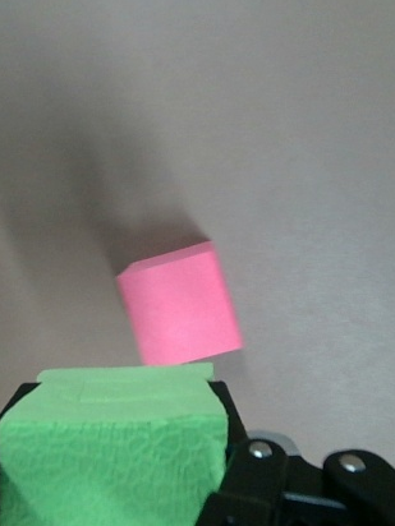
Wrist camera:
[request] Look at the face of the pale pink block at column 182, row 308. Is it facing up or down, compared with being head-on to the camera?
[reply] down
